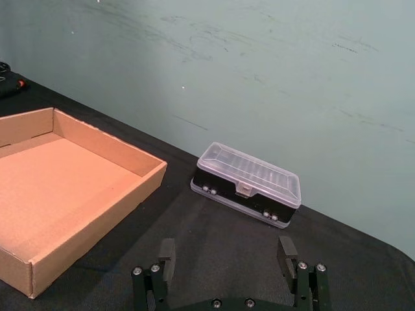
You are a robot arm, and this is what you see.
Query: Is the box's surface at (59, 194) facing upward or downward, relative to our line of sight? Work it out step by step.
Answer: Normal (right, down, forward): x=0.31, y=-0.85, z=-0.43
Result: Up.
